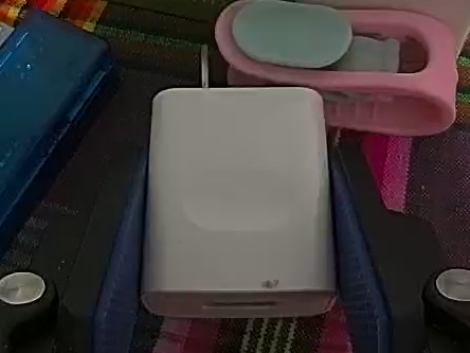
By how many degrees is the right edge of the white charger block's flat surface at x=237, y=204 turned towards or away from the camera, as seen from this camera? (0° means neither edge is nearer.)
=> Towards the camera by 4 degrees.
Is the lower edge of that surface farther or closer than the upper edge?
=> Closer.
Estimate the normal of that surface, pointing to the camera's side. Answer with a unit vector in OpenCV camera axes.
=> [-0.06, -0.38, -0.92]
